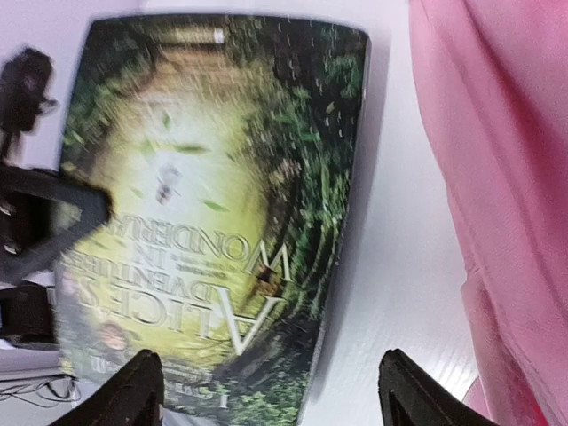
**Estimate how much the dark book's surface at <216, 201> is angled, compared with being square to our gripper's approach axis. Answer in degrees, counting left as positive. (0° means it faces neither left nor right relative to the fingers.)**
4

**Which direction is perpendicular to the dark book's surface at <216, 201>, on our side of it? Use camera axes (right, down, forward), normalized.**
[-0.05, 0.08, -1.00]

